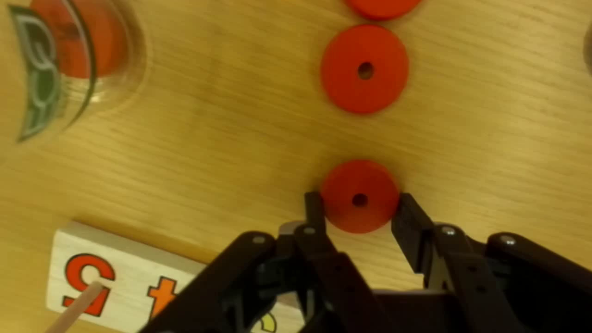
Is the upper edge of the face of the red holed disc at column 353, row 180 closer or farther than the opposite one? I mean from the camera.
Closer.

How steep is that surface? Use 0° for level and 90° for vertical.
5 deg.

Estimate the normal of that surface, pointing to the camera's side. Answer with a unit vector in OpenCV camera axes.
x=-0.06, y=0.27, z=-0.96

